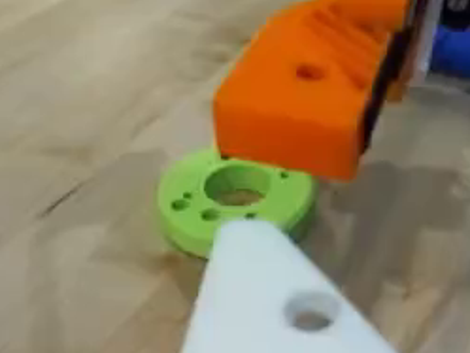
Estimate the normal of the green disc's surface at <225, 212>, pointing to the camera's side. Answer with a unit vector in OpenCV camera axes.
[-0.07, -0.77, -0.64]
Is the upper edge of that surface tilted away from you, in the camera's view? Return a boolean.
True
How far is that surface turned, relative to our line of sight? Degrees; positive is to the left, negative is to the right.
7
